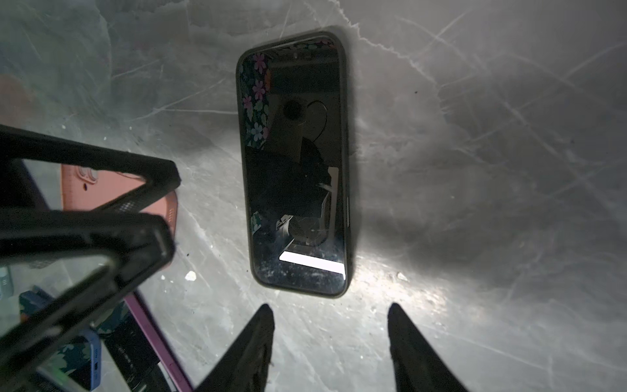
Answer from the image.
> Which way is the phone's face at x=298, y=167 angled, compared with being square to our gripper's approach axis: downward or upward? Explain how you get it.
Normal (right, down, forward): [-0.35, 0.13, -0.93]
Fingers: [0.04, -0.47, 0.88]
Result: Up
